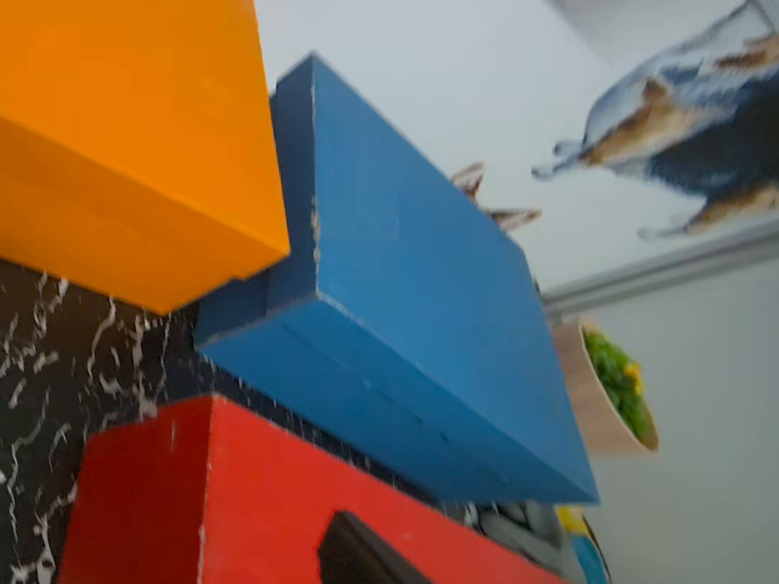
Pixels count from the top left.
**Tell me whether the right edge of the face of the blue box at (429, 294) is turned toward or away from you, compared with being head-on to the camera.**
away

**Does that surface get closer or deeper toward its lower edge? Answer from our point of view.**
closer

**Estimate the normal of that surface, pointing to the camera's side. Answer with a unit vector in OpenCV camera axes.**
[0.84, -0.35, -0.40]

